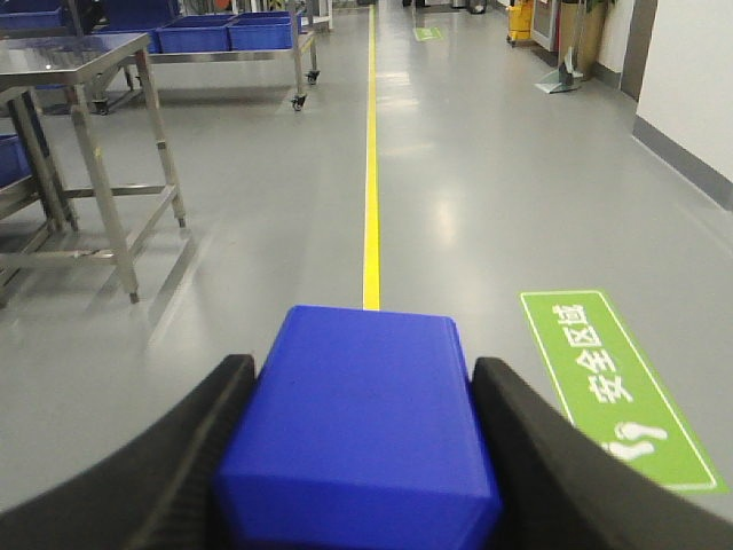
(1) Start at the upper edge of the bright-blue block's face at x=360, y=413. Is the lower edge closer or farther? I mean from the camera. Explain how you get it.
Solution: Normal (right, down, forward): x=0.01, y=-0.92, z=-0.40
Result: Closer
